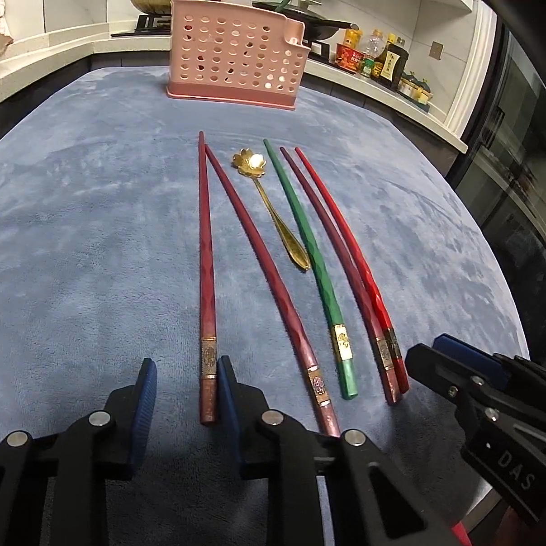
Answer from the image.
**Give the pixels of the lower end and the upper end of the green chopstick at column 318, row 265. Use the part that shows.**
column 351, row 398 and column 264, row 139

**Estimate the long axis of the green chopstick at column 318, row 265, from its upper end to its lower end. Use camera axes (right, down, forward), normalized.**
[0.18, 0.80, -0.57]

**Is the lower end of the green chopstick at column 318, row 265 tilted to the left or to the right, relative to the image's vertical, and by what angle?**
19° to the right

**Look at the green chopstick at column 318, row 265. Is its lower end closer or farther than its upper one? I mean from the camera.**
closer

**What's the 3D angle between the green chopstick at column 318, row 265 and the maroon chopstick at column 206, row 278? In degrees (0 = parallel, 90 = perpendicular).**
2°

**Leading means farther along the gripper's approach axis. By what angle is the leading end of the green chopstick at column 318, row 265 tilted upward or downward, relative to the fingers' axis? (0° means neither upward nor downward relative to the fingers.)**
42° upward

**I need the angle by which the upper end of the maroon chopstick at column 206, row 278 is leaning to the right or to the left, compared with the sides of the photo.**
2° to the left

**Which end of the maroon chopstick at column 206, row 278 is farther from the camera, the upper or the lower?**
the upper end

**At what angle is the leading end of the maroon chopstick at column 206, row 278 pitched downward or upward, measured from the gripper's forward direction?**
43° upward

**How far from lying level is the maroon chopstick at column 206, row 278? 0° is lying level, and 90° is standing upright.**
0°

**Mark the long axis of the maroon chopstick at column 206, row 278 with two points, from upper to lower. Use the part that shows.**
column 200, row 131 and column 208, row 425

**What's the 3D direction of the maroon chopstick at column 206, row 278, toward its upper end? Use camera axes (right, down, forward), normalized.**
[-0.15, -0.81, 0.57]

